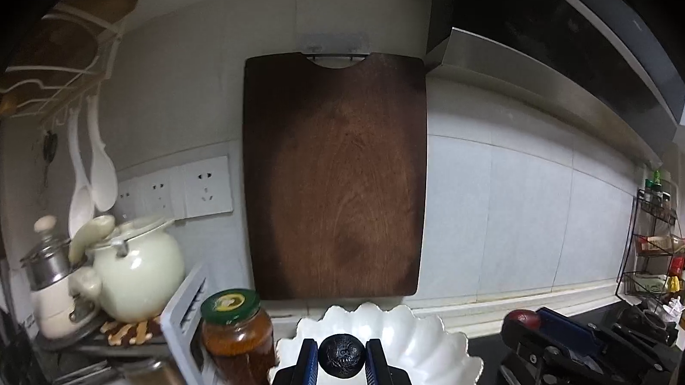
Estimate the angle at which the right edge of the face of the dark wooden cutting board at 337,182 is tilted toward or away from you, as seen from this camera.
3 deg away from me
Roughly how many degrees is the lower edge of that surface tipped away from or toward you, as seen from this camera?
3 deg away from me
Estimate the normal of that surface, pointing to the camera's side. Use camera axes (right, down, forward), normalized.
(0.07, 0.09, -0.99)
